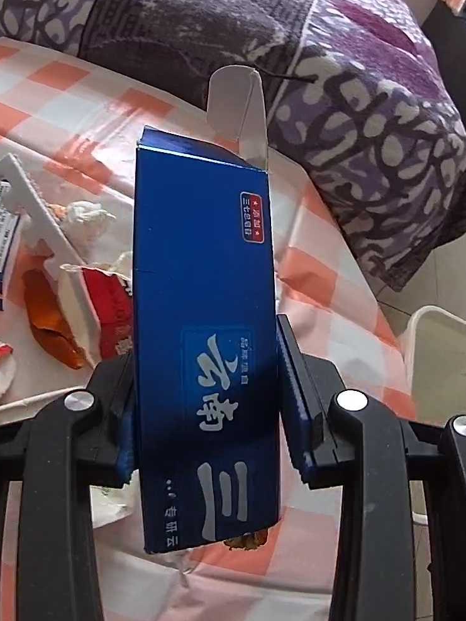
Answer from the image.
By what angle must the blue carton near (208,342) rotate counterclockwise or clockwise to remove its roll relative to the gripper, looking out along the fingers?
turn it 1° clockwise

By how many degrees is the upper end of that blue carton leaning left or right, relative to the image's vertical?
1° left

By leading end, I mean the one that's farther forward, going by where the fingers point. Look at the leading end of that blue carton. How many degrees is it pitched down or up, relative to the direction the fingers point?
59° up

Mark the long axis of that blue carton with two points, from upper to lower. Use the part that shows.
(206,126) and (211,553)

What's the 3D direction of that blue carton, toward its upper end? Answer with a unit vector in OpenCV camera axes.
x=-0.02, y=-1.00, z=0.07

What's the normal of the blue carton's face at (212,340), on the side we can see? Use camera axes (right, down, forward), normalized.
x=0.46, y=-0.07, z=-0.88

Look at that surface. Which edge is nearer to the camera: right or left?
left

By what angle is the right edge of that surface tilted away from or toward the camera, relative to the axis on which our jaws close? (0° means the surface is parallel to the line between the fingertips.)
24° away

